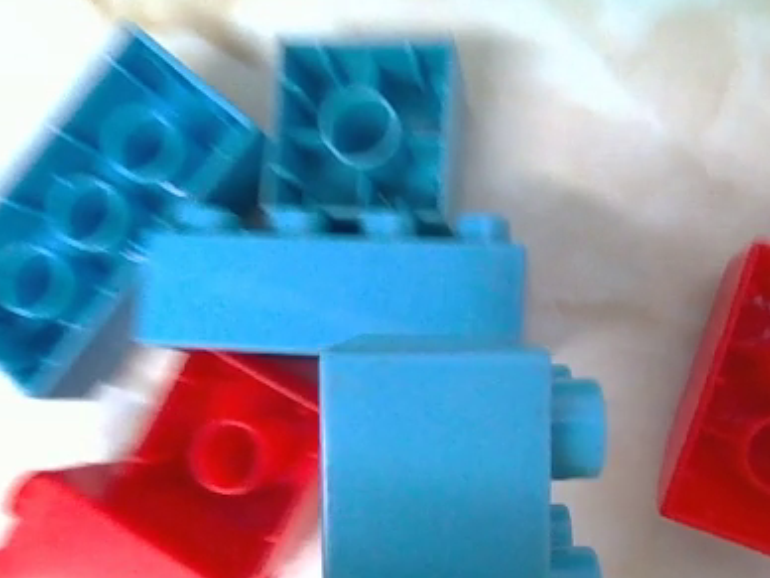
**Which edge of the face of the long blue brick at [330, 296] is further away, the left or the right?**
Left.

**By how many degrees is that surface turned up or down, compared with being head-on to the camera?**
7 deg up.

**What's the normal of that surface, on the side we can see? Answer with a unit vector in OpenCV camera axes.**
x=-0.20, y=-0.13, z=-0.97

